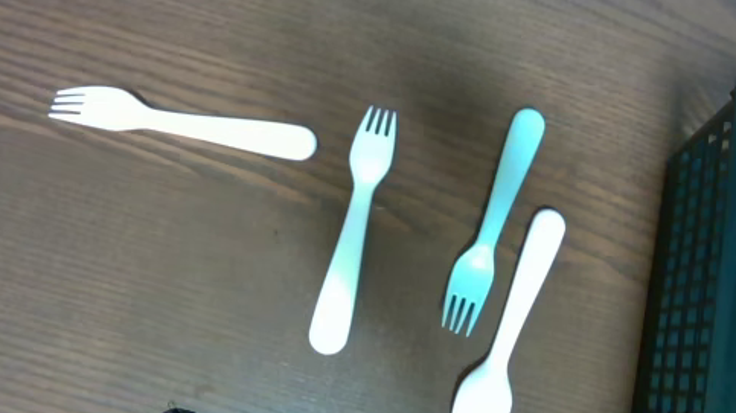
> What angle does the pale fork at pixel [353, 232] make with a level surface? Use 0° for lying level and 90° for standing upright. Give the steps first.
Ends: lower [323, 354]; upper [382, 108]
Axis, upper to lower (right, down, forward): [-0.23, 0.94, -0.26]
Up: [0.02, -0.30, -0.95]
Result: 2°
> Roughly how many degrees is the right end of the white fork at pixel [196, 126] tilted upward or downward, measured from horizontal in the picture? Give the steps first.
Ends: right [315, 148]; left [50, 99]
Result: downward by 10°
